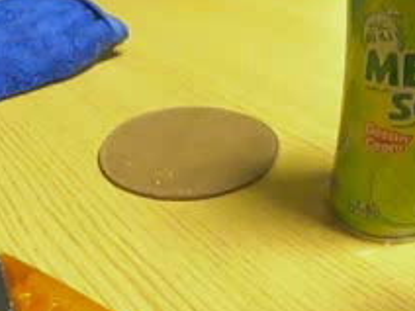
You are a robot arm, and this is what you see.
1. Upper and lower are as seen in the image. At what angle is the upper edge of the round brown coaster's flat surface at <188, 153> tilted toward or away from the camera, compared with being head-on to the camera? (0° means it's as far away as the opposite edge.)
59 degrees away
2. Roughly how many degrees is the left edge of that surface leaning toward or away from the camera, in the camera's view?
6 degrees away
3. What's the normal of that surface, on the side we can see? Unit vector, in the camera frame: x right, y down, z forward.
[-0.04, -0.85, -0.52]
